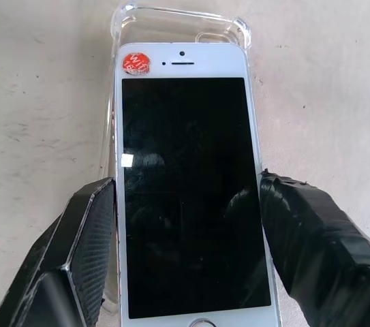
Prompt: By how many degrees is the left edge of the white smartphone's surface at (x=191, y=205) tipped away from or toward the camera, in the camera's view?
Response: toward by 8°

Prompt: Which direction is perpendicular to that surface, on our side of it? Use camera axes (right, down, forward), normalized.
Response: x=0.12, y=-0.22, z=-0.97

